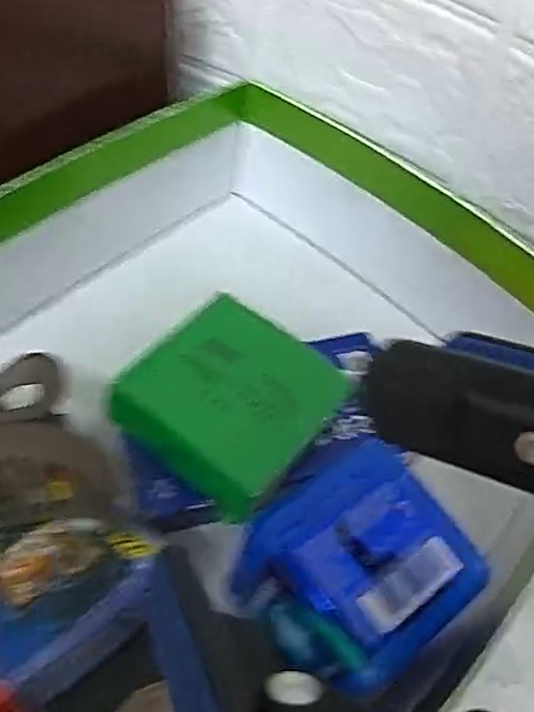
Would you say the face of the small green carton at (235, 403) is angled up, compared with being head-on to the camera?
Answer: yes
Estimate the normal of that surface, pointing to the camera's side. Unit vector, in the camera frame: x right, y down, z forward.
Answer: (0.20, -0.62, -0.76)
